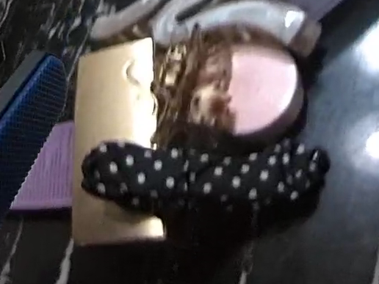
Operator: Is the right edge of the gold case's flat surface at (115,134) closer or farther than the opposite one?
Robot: Closer
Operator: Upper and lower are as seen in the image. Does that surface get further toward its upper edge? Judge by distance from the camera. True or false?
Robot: True
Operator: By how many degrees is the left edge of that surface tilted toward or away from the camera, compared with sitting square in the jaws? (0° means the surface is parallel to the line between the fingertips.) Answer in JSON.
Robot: {"direction": "away", "degrees": 18}
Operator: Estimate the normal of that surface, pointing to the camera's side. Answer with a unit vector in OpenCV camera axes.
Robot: (-0.41, -0.31, -0.86)
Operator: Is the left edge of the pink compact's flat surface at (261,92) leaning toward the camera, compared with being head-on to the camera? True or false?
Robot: False
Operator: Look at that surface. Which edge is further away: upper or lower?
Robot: Upper
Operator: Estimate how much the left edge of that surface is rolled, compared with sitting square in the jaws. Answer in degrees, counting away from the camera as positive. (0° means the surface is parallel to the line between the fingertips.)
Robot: 17
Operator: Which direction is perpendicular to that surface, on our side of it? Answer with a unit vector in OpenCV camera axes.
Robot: (-0.40, -0.28, -0.87)
